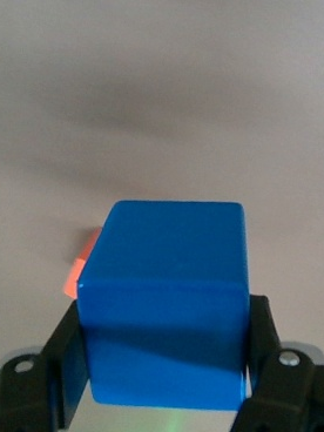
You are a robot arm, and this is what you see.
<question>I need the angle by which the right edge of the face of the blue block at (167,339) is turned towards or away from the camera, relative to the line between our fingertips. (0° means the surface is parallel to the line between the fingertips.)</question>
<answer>5° towards.</answer>
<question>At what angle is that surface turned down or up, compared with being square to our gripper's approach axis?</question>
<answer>8° down.</answer>
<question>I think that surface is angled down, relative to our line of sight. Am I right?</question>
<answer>Yes.</answer>
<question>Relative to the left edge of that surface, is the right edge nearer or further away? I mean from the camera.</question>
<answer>Nearer.</answer>
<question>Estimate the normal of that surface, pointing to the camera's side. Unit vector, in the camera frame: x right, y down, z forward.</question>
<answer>[-0.15, 0.39, -0.91]</answer>
